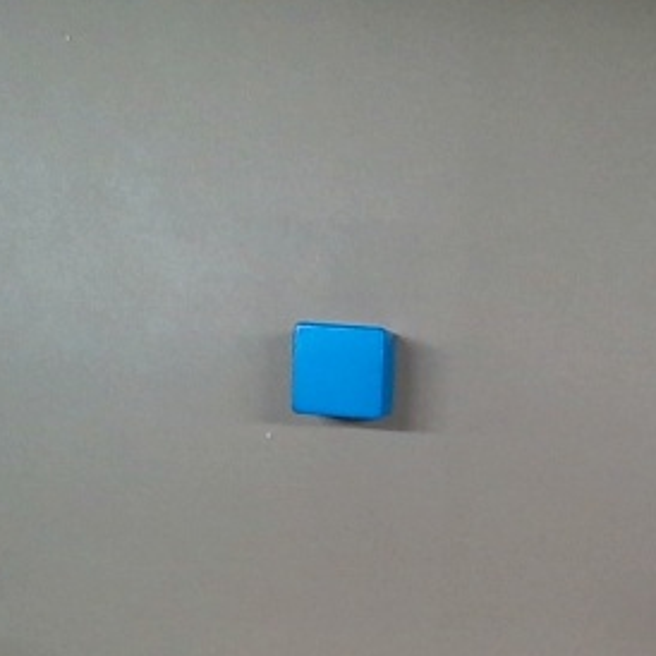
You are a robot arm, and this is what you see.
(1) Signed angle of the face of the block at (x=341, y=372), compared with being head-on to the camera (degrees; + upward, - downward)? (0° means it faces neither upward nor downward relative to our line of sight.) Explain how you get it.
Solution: Normal (right, down, forward): (-0.16, -0.09, -0.98)
Result: 2
